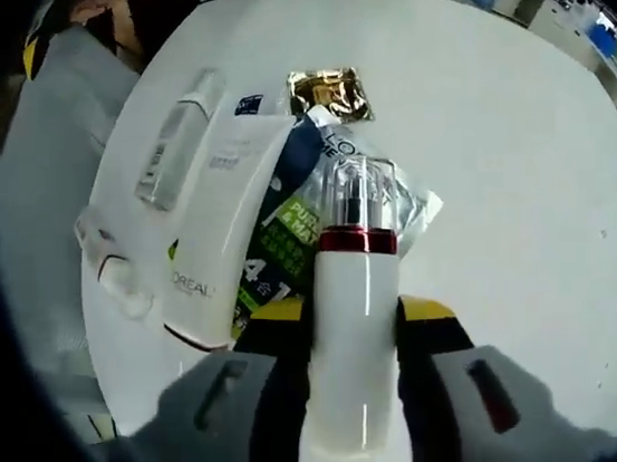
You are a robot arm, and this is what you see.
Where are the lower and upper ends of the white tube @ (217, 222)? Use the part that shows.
(193, 347) and (266, 104)
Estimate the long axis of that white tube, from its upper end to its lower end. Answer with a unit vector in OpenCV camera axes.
x=-0.17, y=0.94, z=-0.31
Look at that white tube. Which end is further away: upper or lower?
The upper end.
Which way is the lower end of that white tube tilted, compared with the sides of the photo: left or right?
Left.
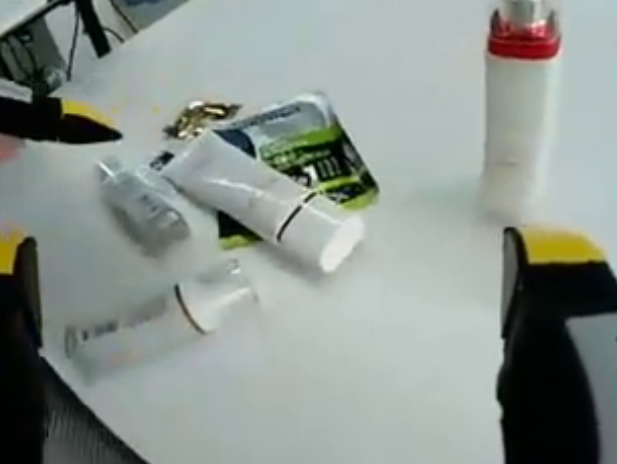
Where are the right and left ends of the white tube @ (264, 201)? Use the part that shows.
(355, 249) and (175, 148)
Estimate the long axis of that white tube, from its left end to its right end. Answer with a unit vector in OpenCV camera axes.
x=0.69, y=0.39, z=-0.61
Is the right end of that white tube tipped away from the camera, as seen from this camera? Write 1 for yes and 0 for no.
0
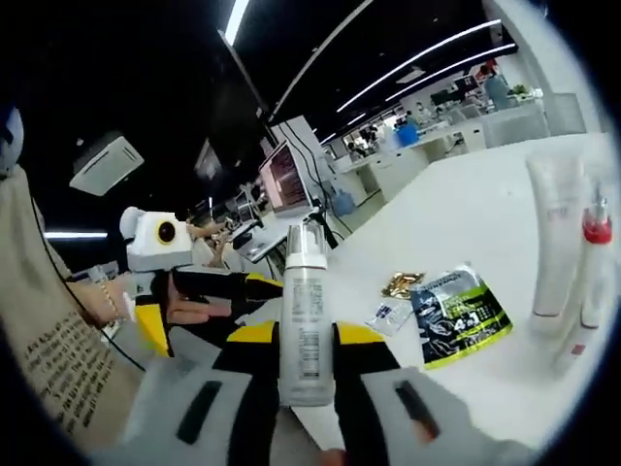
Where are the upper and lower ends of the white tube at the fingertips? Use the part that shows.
(305, 224) and (305, 405)
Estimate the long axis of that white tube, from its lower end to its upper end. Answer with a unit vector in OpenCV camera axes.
x=-0.01, y=-0.78, z=0.63
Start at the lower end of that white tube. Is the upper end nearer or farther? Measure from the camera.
Farther.
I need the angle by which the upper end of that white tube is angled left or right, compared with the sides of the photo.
0 degrees.
